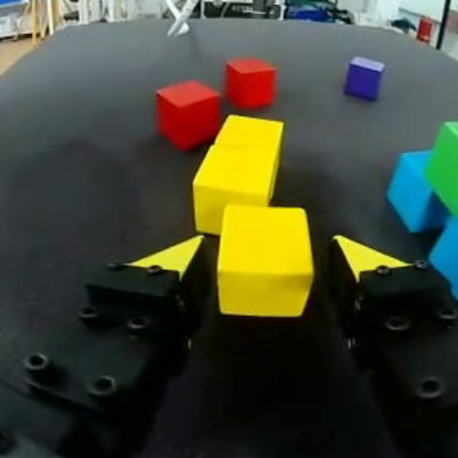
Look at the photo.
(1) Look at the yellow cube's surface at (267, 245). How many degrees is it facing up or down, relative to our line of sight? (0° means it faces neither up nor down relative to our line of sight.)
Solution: Up by 39°
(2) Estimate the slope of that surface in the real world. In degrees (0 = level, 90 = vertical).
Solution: 1°
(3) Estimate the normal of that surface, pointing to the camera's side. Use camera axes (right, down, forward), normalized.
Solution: [-0.01, -0.66, -0.75]
